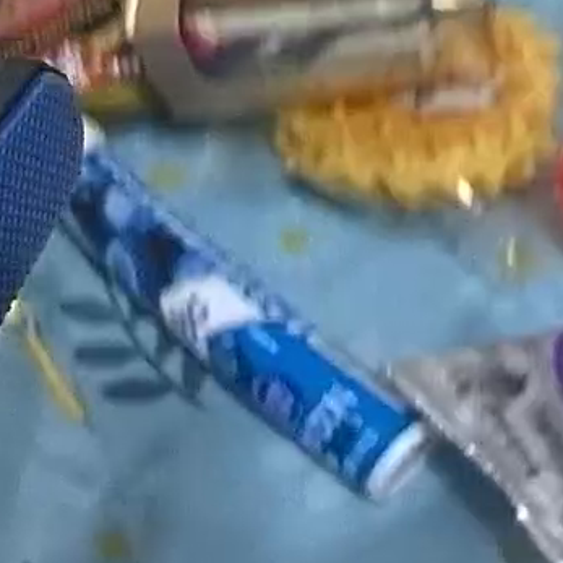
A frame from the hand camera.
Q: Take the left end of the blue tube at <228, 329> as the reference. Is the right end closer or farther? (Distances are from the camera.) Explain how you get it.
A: Ends: right <408, 472>; left <60, 169>
Axis, left to right (right, down, forward): x=0.70, y=0.58, z=-0.41
Result: closer
